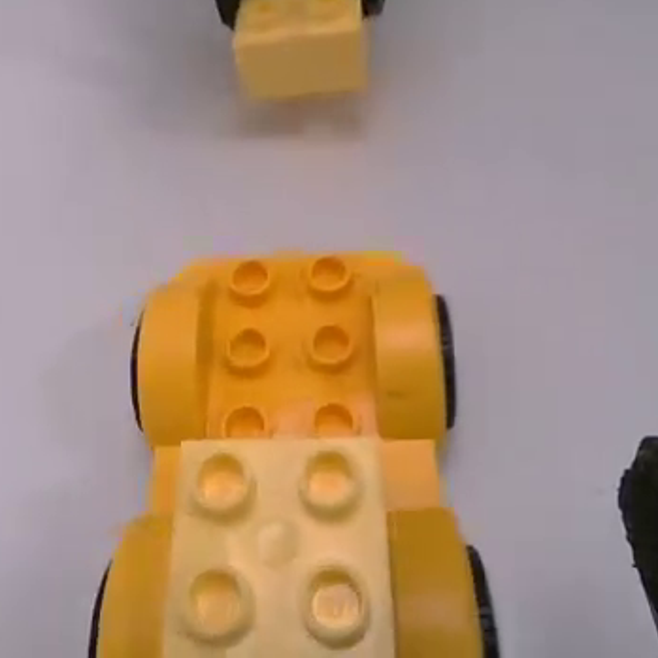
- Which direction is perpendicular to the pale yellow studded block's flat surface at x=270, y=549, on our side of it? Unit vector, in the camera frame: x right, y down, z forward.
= [-0.04, -0.48, -0.88]
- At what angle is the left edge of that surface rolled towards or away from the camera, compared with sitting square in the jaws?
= 6° away from the camera.
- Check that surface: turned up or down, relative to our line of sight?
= Up.
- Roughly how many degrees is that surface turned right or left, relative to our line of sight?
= 6° left.
